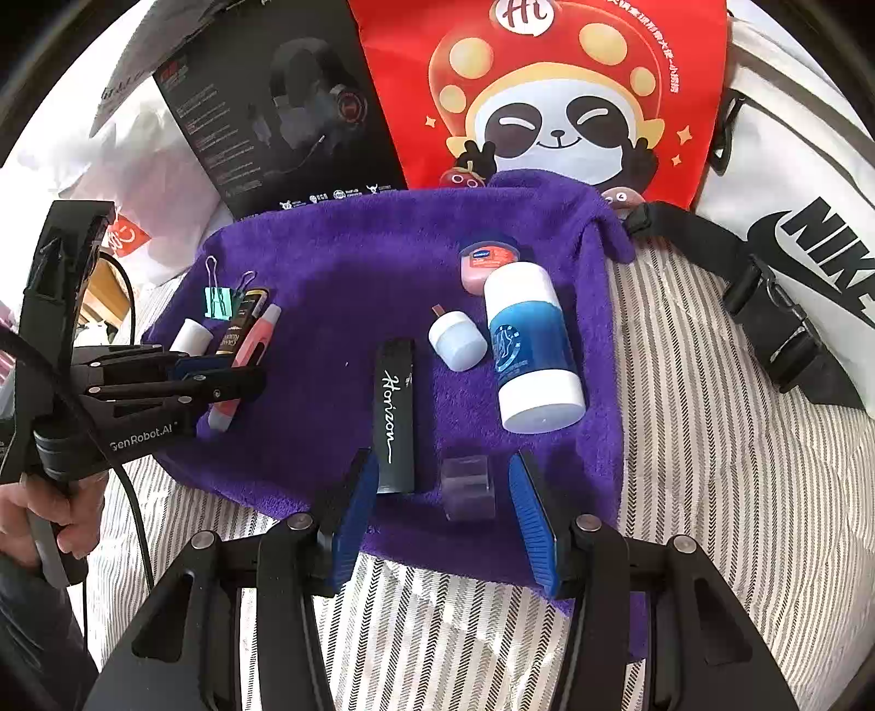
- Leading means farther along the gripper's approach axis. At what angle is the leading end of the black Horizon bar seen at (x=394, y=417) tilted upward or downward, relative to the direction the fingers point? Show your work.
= Ends: upper (x=391, y=339); lower (x=398, y=494)
Axis, lower to upper (right, down, forward): x=-0.10, y=-0.85, z=0.52
Fingers: x=0.02, y=-0.21, z=0.98
Result: 46 degrees up
